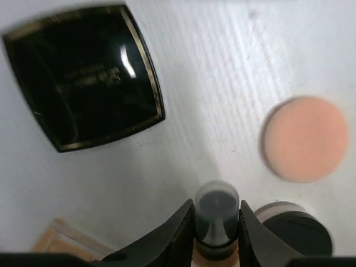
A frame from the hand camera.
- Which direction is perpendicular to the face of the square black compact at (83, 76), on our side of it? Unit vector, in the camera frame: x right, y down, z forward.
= (0.03, 0.12, -0.99)
